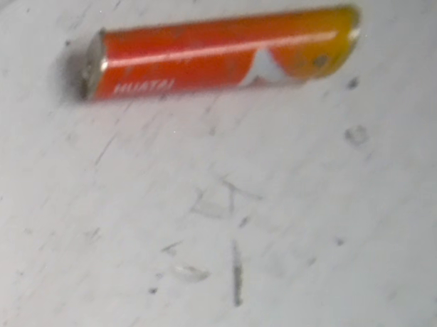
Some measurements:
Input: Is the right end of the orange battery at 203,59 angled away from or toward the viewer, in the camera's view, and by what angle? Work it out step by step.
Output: Ends: right 353,48; left 83,68
Axis, left to right (right, down, forward): (0.88, 0.08, 0.47)
Result: Away by 26°.
